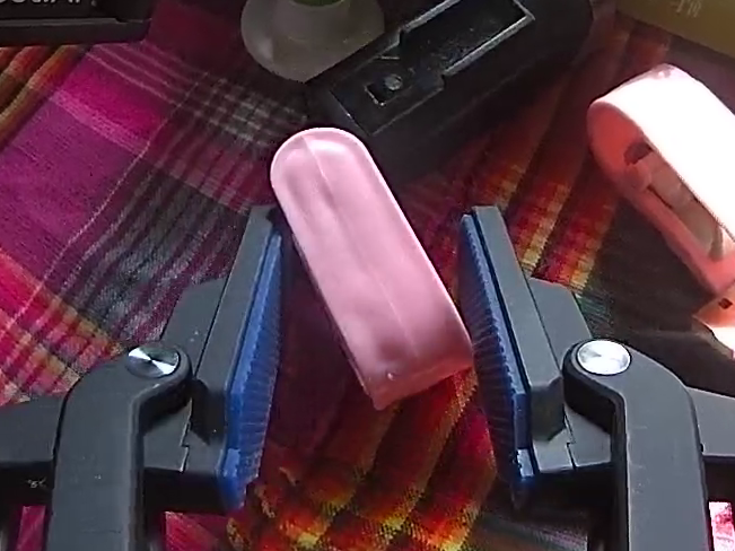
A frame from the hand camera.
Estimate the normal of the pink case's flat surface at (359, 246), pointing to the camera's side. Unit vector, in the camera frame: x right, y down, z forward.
x=-0.04, y=-0.31, z=-0.95

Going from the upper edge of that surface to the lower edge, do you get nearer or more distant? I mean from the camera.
Nearer

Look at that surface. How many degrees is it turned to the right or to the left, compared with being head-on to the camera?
Left by 3°

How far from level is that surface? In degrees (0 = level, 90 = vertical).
3°

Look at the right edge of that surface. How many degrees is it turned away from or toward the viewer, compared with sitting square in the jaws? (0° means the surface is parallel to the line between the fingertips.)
Toward by 3°

